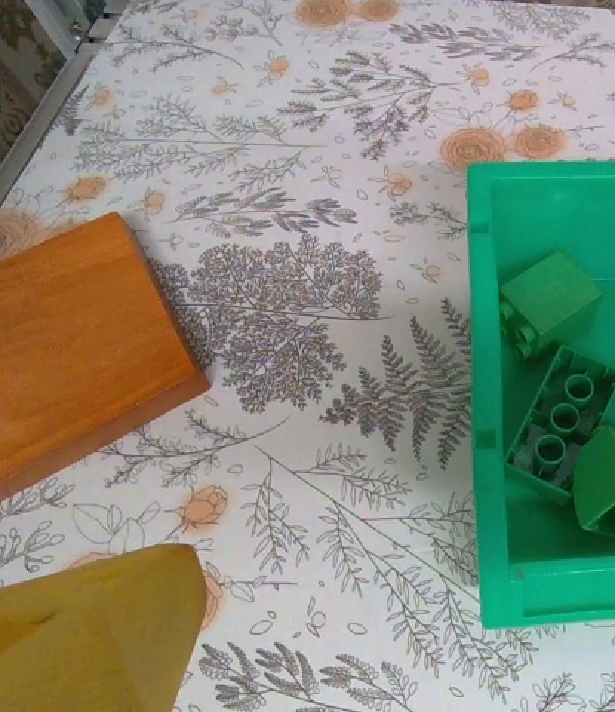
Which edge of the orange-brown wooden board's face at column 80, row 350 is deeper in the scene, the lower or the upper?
the upper edge
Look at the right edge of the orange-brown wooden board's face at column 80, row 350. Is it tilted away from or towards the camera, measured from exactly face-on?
towards the camera
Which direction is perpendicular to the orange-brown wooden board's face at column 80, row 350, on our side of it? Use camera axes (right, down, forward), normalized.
[-0.26, -0.45, -0.86]
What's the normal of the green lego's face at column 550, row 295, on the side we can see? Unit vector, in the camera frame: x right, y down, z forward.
[-0.25, -0.41, -0.87]
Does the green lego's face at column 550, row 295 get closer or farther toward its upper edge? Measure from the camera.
farther
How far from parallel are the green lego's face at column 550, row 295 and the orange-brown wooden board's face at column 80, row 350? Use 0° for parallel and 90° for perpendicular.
2°
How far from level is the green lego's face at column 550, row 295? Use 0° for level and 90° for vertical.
3°
